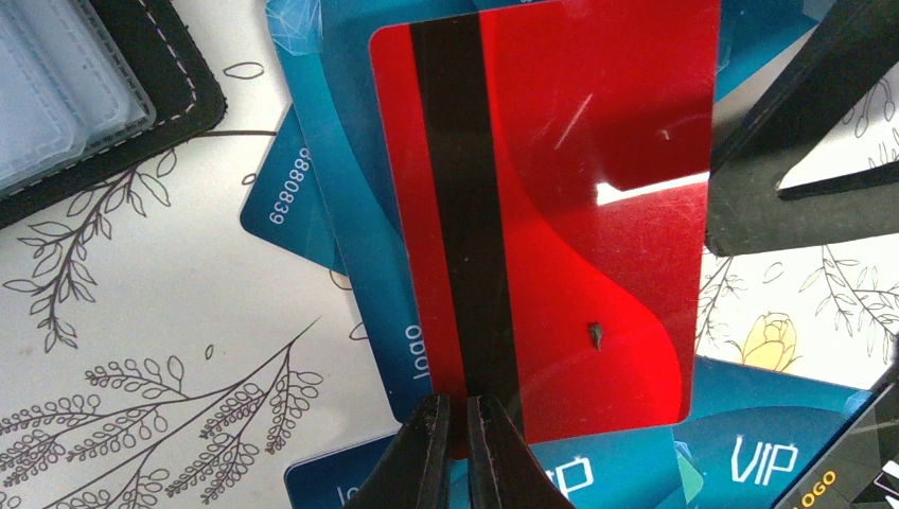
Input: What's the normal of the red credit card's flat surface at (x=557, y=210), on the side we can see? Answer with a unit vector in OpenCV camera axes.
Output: (0.00, 0.37, -0.93)
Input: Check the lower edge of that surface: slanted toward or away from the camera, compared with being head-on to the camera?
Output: away from the camera
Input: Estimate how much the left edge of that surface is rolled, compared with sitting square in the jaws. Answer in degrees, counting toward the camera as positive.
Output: 1
